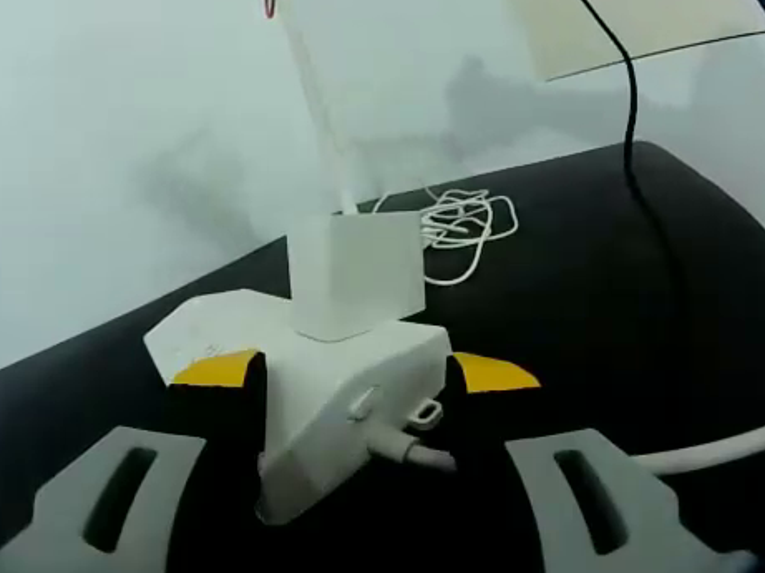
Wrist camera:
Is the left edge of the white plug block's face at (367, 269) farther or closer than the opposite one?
Closer
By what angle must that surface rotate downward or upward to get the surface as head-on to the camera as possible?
Turn it upward by 6 degrees
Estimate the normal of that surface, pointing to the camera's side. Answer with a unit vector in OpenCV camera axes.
(0.71, 0.11, -0.70)
